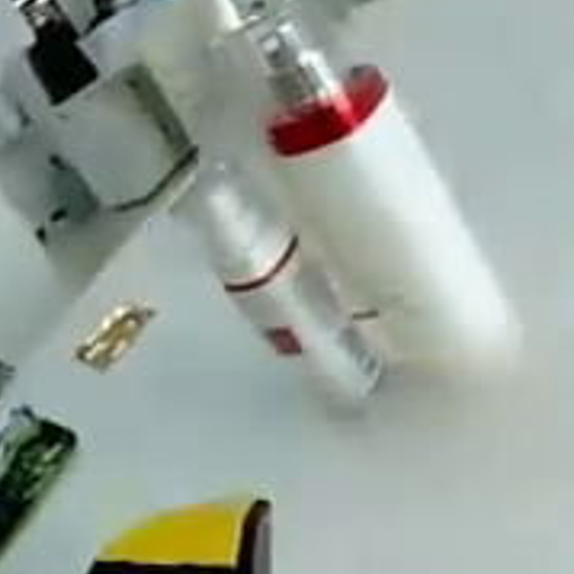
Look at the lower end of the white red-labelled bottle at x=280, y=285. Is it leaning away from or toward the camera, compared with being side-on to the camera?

away from the camera

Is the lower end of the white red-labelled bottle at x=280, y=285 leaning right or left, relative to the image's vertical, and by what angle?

38 deg right

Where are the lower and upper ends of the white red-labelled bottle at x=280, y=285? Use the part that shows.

x=369, y=395 and x=195, y=170

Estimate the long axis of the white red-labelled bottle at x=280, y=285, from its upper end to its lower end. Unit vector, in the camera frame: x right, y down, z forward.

x=0.57, y=0.74, z=0.37

